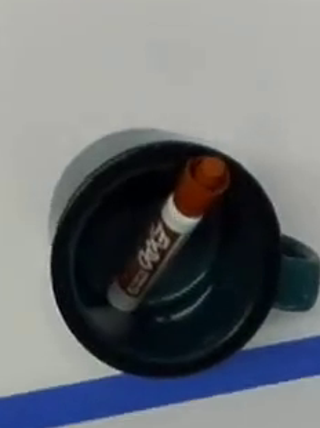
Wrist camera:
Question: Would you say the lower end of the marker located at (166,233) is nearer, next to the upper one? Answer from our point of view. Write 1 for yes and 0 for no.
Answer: 0

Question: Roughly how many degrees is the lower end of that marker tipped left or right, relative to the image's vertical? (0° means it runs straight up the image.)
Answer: 35° left

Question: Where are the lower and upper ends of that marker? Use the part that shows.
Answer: (114,307) and (220,157)

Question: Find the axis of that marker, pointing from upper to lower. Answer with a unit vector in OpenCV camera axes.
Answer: (-0.39, 0.55, 0.74)

